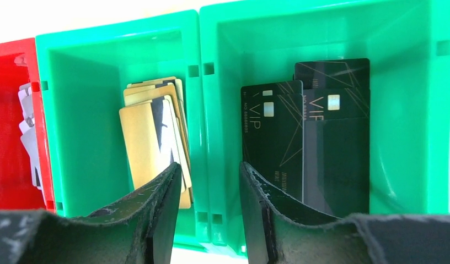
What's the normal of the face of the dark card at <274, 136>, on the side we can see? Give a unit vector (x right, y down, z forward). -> (-0.34, 0.10, -0.93)
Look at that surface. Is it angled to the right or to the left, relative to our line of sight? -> Left
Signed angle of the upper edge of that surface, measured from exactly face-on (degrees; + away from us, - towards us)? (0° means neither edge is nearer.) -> -7
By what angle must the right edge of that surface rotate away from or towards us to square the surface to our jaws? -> Turn it 23 degrees away from us
